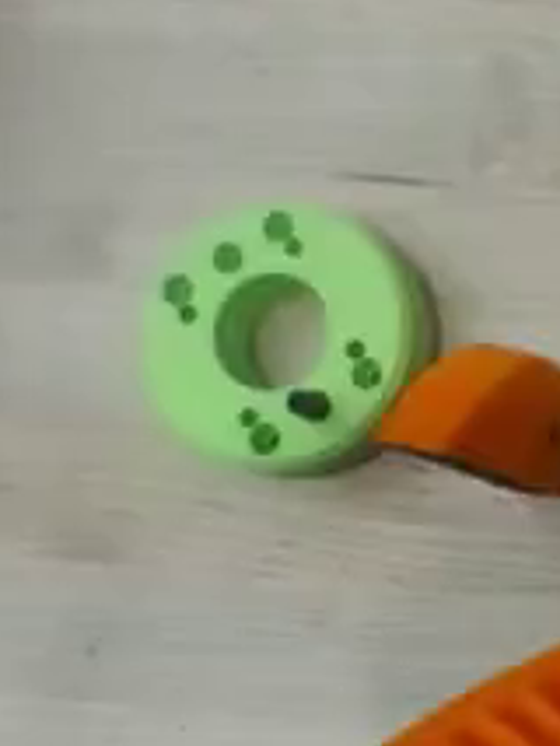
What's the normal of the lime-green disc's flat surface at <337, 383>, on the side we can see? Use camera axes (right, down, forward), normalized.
(-0.50, -0.21, -0.84)
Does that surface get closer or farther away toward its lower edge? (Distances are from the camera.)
Closer
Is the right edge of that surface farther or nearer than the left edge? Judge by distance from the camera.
Nearer
